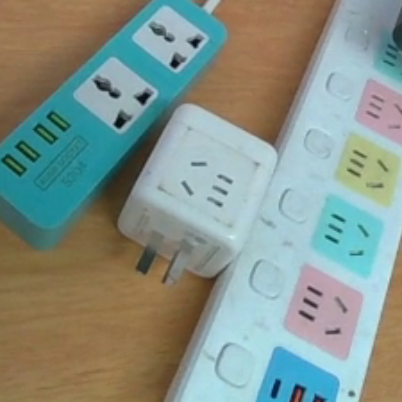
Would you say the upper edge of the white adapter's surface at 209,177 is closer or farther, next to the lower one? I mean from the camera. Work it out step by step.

Normal (right, down, forward): (0.25, -0.35, -0.90)
Result: Farther.

